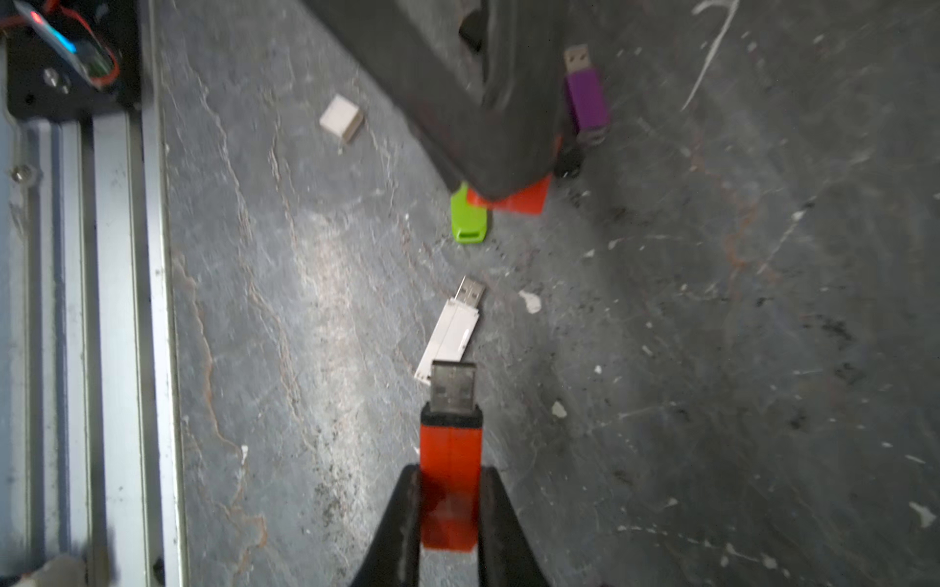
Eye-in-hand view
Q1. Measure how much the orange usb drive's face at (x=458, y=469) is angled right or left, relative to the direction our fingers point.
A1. Left by 1°

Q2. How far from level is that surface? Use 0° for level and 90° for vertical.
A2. 9°

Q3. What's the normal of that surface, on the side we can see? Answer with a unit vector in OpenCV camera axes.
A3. (0.03, 0.05, -1.00)

